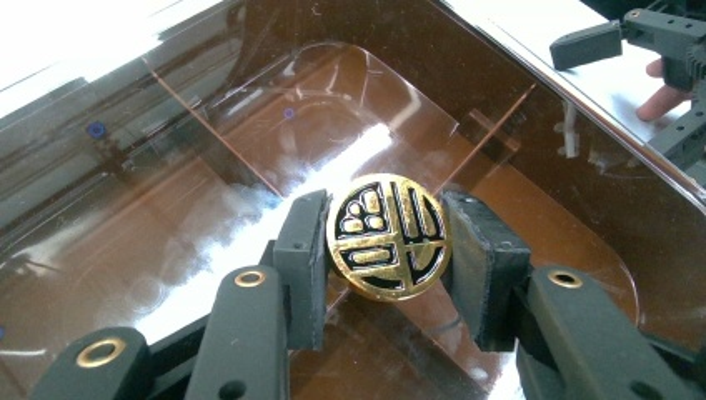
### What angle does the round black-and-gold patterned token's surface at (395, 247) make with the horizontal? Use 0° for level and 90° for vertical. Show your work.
Normal (right, down, forward): (0.08, -0.33, -0.94)
Up: (0.14, -0.38, -0.92)
Result: 4 degrees

